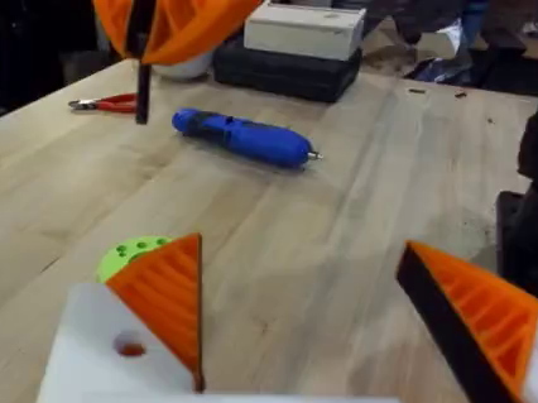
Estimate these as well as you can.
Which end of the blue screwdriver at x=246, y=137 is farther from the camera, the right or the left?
Left.
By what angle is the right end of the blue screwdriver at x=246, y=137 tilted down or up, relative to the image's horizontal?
16° down.
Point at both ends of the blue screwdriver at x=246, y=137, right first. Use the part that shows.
x=320, y=158 and x=173, y=116
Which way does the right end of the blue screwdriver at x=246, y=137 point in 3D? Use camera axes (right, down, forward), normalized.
(0.86, 0.32, -0.41)
